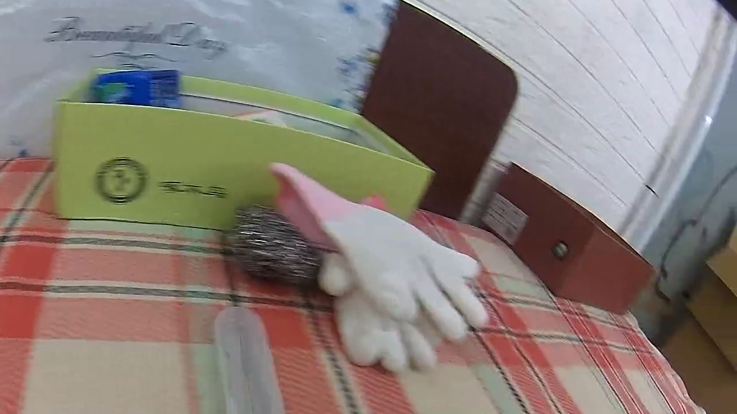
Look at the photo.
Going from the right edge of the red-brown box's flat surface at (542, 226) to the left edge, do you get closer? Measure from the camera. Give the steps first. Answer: Normal (right, down, forward): x=-0.82, y=-0.16, z=-0.55
Result: No
